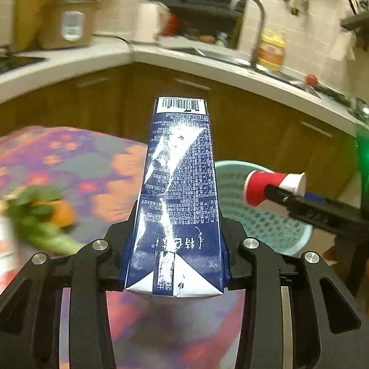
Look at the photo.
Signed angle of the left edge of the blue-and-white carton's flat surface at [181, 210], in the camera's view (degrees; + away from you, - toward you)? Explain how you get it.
Normal (right, down, forward): (0.04, -0.57, -0.82)
Result: -2
